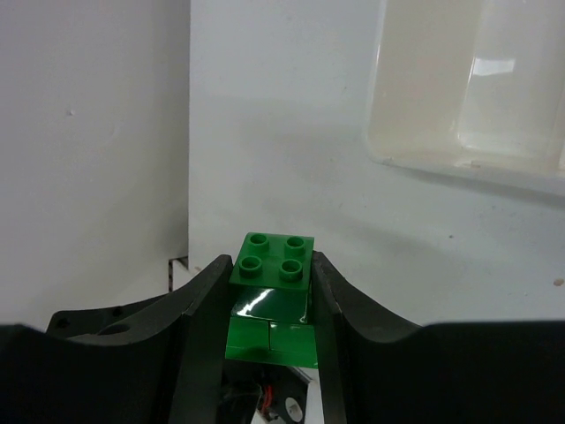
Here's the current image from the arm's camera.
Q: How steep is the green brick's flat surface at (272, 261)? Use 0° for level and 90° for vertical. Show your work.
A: Normal (right, down, forward): [0.00, -0.84, -0.55]
Up: [-0.78, 0.11, -0.62]
Result: 76°
